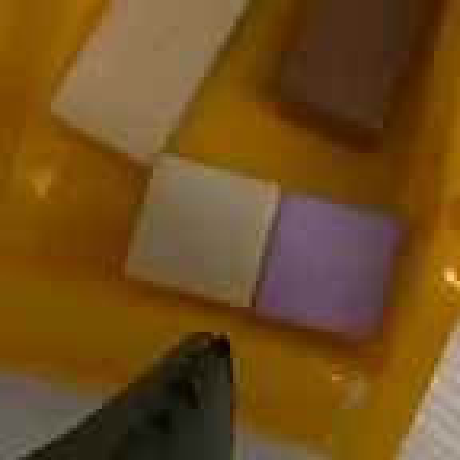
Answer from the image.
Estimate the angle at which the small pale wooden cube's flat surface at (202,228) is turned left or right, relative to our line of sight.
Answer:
6 deg left
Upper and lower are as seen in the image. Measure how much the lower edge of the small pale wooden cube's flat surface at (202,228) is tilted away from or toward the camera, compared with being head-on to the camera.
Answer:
5 deg toward
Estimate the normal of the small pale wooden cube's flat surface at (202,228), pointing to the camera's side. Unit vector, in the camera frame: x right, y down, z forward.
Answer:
(-0.08, -0.08, -0.99)
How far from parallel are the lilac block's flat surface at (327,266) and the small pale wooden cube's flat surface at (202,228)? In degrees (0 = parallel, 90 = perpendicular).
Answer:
4 deg
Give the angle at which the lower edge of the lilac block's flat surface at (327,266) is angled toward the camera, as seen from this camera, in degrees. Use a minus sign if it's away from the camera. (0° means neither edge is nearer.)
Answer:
0
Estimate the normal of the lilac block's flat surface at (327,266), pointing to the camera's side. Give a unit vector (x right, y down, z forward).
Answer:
(-0.03, -0.04, -1.00)
